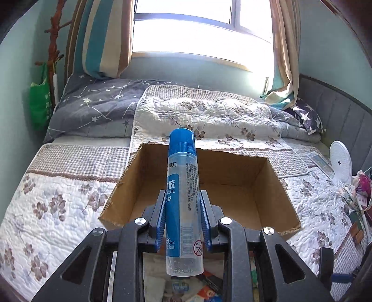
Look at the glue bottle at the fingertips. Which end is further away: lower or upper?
upper
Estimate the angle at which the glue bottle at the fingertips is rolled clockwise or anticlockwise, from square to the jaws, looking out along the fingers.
3° anticlockwise
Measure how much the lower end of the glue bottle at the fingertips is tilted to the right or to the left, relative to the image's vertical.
3° right
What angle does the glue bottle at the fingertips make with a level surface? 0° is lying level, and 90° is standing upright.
24°
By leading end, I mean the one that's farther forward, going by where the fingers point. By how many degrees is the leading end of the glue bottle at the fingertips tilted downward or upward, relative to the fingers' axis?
46° up
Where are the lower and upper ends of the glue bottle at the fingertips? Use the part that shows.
(186, 276) and (180, 128)
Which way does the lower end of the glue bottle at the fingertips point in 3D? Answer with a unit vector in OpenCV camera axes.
x=0.05, y=0.86, z=-0.51
